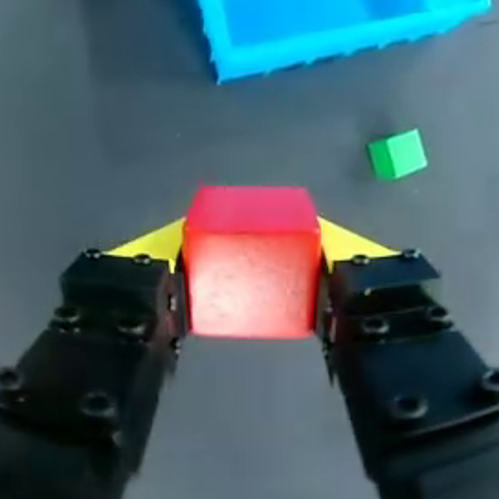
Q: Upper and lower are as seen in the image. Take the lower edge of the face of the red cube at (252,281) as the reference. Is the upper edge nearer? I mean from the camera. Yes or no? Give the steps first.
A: Normal (right, down, forward): (-0.03, 0.40, -0.92)
Result: Yes.
